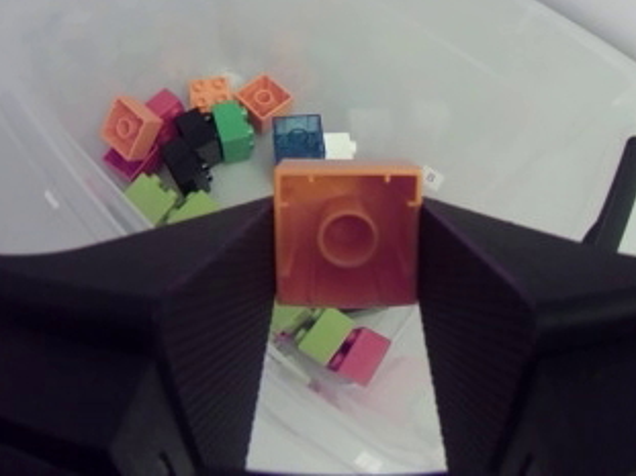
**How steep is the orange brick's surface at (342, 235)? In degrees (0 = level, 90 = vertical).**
34°

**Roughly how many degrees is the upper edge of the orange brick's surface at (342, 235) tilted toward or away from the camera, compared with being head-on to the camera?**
15° toward the camera

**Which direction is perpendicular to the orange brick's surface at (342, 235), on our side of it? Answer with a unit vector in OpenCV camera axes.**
(-0.04, 0.27, -0.96)

